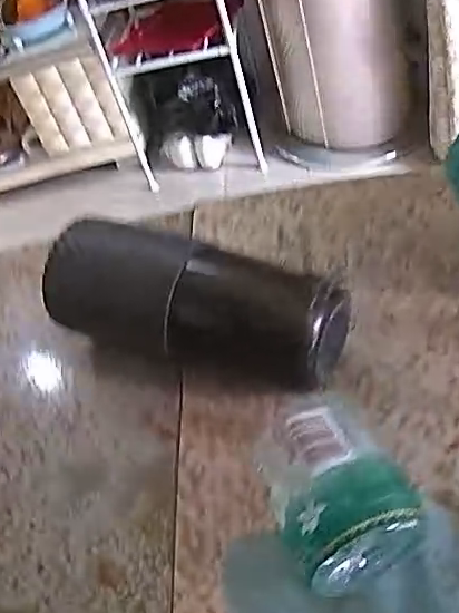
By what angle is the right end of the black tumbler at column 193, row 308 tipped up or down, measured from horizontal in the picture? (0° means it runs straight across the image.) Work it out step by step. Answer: Ends: right column 342, row 355; left column 43, row 265
Result: 17 degrees down.
